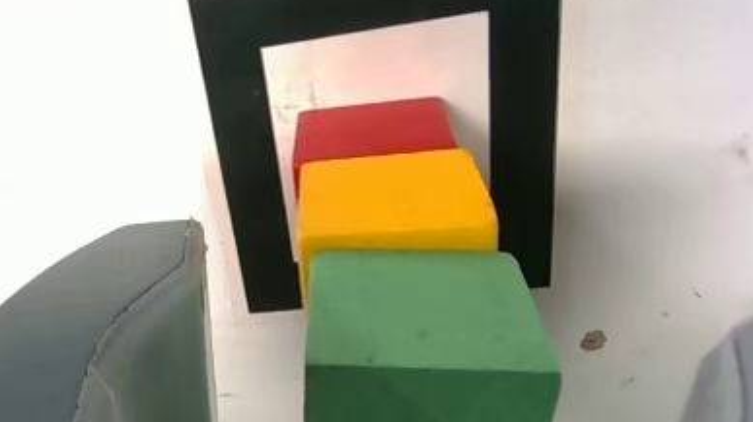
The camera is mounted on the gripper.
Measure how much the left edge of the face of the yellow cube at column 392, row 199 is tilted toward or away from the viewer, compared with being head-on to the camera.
Away by 4 degrees

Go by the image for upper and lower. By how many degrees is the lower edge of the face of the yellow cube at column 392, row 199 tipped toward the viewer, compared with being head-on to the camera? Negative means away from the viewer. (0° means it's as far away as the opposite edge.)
63

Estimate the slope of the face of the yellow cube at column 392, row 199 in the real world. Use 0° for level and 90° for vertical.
88 degrees

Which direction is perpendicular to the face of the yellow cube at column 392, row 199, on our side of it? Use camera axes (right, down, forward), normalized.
[-0.04, -0.88, -0.47]

